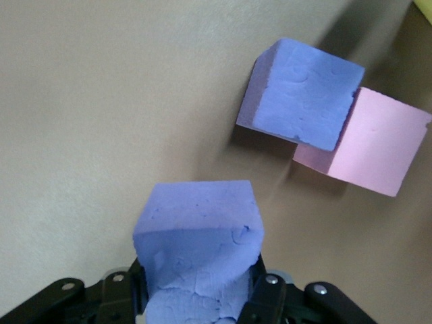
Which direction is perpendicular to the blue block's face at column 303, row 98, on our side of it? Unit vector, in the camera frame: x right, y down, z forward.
(0.11, 0.16, -0.98)
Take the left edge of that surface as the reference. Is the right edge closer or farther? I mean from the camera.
Farther.
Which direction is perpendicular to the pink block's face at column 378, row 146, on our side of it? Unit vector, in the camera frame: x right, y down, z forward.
(0.12, 0.17, -0.98)
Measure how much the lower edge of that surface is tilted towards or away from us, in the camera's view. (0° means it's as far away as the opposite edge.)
Away by 9 deg.
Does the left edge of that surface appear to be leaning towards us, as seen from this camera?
Yes.
